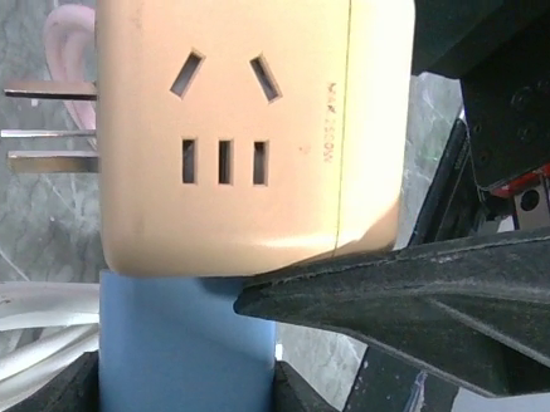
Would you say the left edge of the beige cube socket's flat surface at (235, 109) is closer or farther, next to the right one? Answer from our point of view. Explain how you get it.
Normal (right, down, forward): (0.29, 0.02, -0.96)
Result: Closer.
